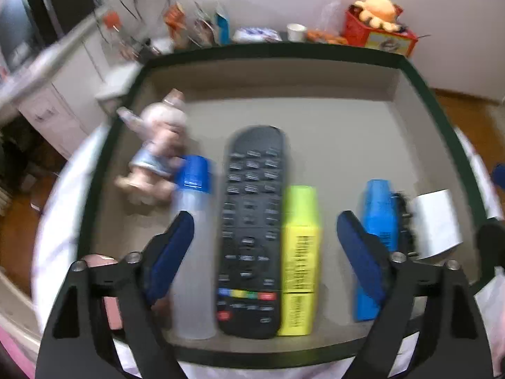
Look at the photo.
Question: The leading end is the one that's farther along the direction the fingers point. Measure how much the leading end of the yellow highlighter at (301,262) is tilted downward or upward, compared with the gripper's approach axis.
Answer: 47 deg up

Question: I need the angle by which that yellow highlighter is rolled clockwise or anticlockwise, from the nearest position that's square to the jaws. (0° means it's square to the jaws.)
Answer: 5 deg clockwise

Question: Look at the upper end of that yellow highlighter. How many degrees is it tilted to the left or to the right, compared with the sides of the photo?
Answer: 2 deg right

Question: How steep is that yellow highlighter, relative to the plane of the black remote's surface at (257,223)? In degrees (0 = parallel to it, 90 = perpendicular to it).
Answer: 0 deg

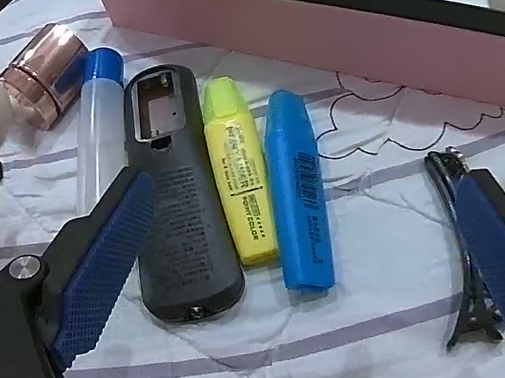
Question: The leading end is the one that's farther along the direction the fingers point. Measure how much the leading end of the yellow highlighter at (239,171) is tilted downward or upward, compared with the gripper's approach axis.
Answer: 30 deg up

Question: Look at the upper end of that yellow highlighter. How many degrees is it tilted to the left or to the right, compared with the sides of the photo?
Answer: 13 deg left

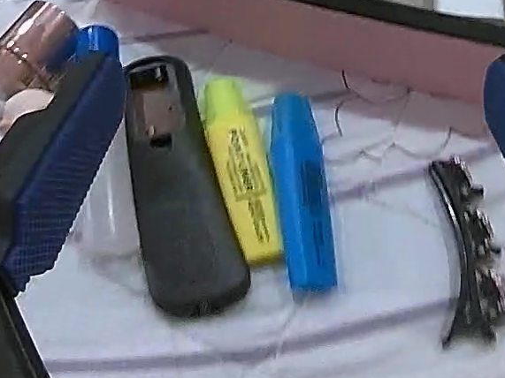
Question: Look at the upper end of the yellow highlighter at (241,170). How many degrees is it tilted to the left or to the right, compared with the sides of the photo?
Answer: 15 deg left

